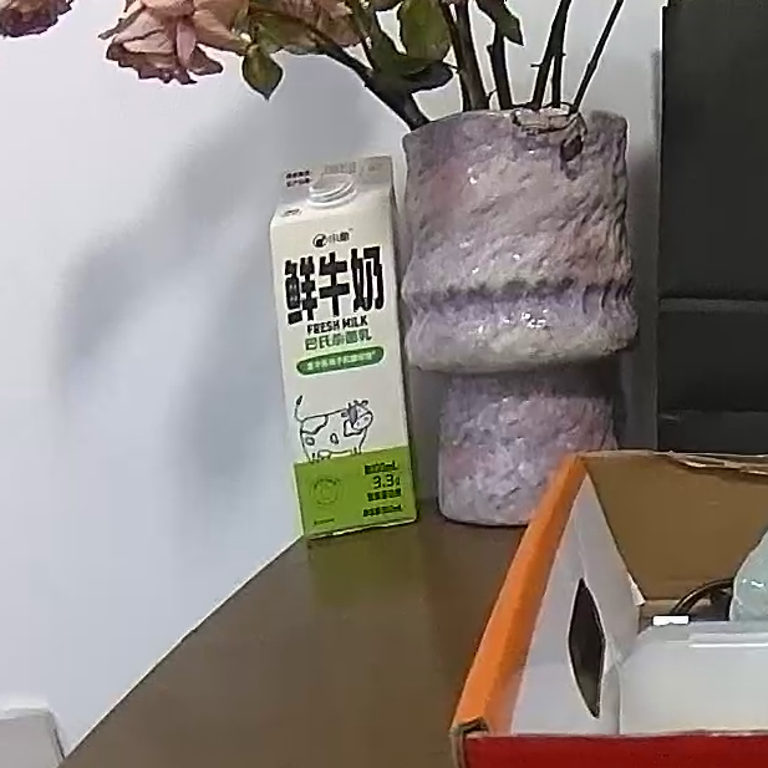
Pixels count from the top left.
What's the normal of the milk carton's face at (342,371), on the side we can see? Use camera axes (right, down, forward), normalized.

x=-0.08, y=0.09, z=-0.99

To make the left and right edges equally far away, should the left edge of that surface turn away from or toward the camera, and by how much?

turn it 7 deg toward the camera

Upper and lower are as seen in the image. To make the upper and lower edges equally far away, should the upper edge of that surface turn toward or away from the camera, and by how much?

turn it 4 deg away from the camera

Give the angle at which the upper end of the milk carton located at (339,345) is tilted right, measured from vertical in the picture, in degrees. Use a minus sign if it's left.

-5

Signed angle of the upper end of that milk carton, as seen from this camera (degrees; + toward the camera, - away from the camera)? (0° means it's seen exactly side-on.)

2

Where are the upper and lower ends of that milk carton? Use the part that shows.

(328,163) and (361,529)

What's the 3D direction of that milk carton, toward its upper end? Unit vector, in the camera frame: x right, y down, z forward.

x=-0.13, y=-0.99, z=-0.07

